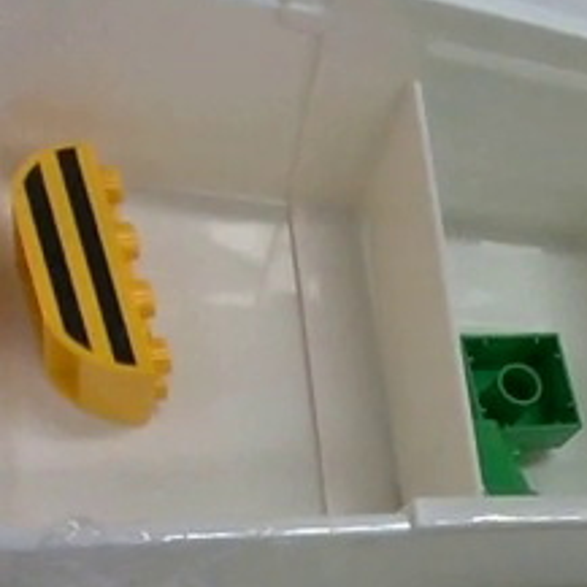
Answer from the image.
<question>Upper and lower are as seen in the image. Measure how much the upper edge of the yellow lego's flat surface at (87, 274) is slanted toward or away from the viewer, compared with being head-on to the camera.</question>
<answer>Away by 29°.</answer>
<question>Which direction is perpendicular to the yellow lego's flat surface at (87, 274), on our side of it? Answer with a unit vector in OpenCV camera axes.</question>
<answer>(0.16, -0.47, -0.86)</answer>
